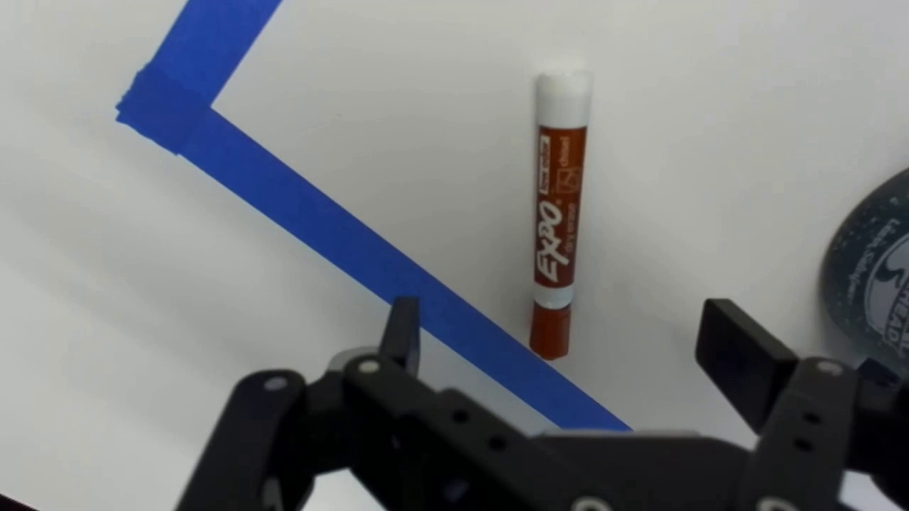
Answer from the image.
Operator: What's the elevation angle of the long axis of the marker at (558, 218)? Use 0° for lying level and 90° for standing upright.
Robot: 0°
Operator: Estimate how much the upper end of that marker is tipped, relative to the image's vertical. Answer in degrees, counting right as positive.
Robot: 3
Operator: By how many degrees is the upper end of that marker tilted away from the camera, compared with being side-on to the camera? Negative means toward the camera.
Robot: -24
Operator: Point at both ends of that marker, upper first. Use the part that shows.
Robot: (566, 71) and (551, 359)
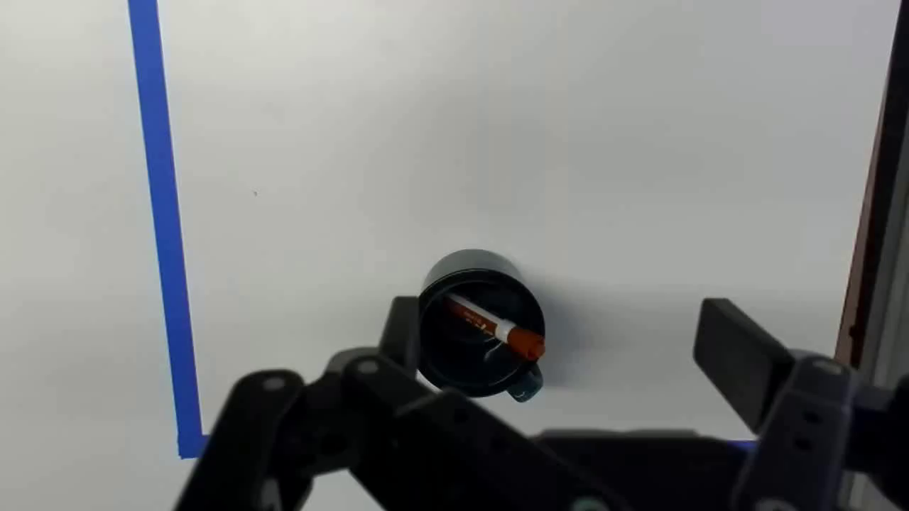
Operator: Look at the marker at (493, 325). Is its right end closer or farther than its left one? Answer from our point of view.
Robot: closer
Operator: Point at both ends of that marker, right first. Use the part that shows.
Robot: (543, 353) and (444, 297)
